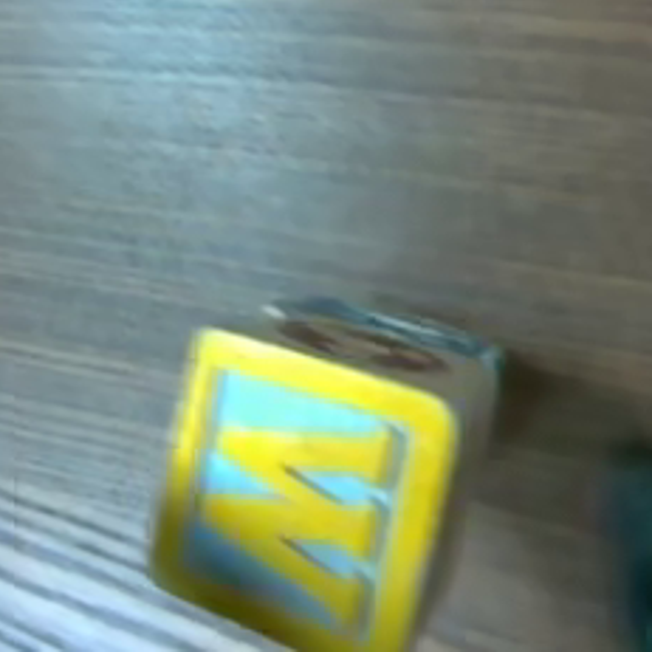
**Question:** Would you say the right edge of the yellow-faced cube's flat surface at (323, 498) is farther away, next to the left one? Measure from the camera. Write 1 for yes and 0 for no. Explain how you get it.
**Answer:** Normal (right, down, forward): x=-0.16, y=0.12, z=-0.98
Result: 0

